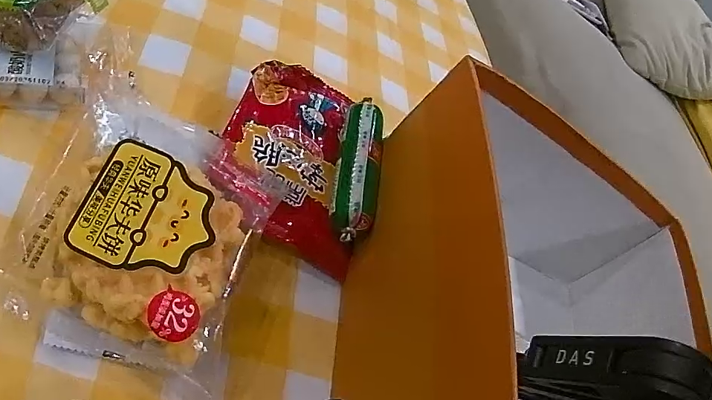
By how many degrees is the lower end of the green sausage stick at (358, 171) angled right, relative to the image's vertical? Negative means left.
-7
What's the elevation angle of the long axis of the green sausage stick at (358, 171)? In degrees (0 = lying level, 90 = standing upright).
6°.
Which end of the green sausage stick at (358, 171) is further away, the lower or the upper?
The upper end.
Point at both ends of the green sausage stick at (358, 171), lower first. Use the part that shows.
(348, 244) and (366, 98)
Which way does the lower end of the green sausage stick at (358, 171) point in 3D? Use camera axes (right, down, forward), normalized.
x=-0.11, y=0.82, z=-0.55
